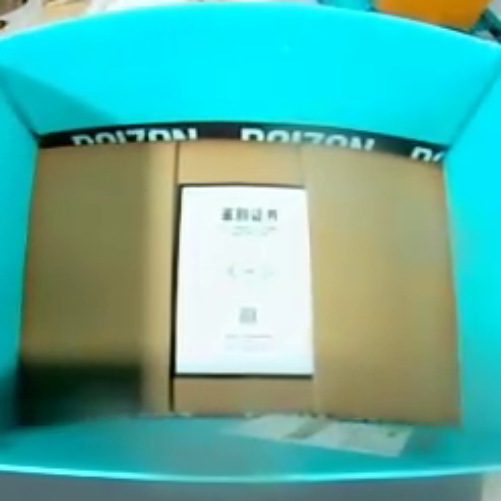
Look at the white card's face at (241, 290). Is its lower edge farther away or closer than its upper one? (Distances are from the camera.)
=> closer
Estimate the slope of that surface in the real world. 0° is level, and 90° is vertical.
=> 1°
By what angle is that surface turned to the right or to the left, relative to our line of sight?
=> 0°
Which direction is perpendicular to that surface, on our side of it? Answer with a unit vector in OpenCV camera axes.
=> (0.02, -0.30, -0.95)
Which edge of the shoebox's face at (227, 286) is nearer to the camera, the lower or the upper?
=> lower
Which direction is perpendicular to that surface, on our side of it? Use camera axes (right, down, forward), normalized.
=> (0.03, -0.30, -0.95)
